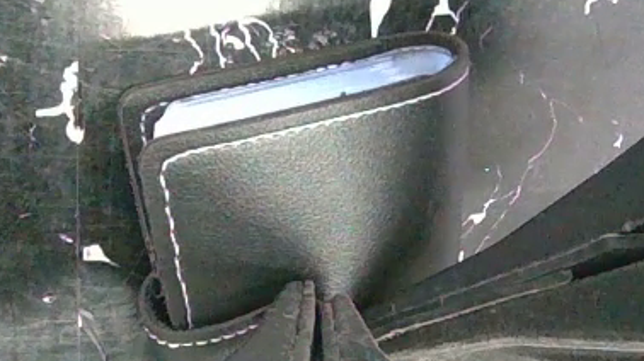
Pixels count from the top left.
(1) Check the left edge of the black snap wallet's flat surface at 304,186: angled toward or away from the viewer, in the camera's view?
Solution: toward the viewer
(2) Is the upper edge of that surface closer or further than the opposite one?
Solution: closer
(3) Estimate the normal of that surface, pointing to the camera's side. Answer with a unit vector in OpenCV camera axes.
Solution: [0.31, 0.45, -0.84]
